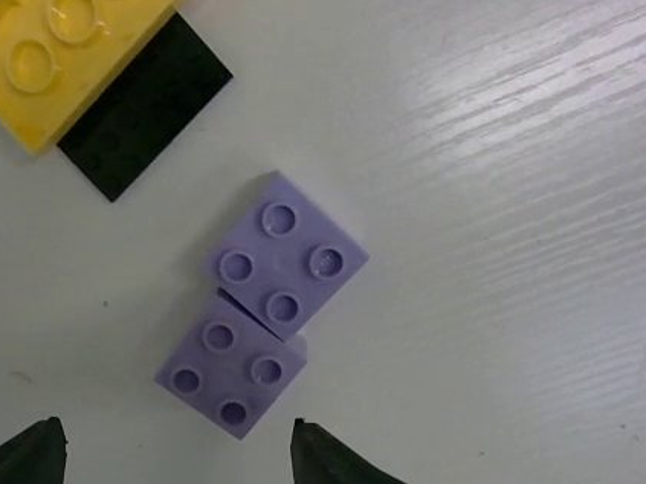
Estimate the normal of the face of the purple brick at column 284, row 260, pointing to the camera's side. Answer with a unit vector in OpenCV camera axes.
x=0.09, y=0.21, z=-0.97
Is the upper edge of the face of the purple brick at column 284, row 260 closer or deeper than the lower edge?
Closer
